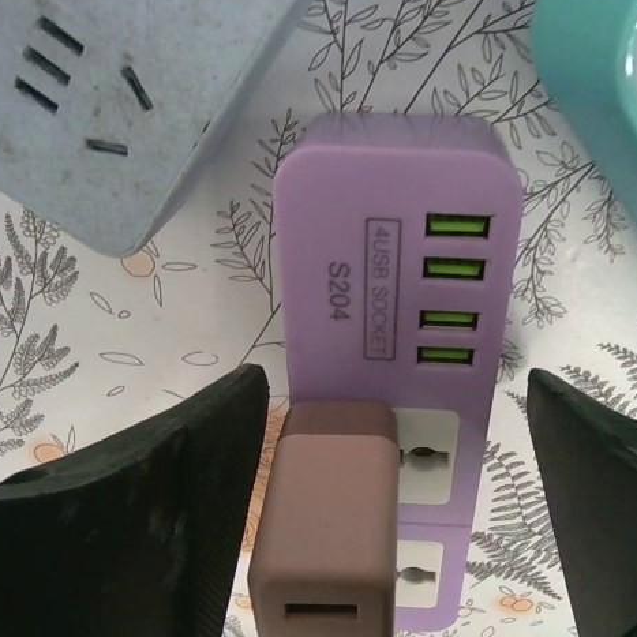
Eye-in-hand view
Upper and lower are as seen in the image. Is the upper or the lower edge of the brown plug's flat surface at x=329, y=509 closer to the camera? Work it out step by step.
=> Normal (right, down, forward): [-0.04, -0.77, -0.63]
Result: lower
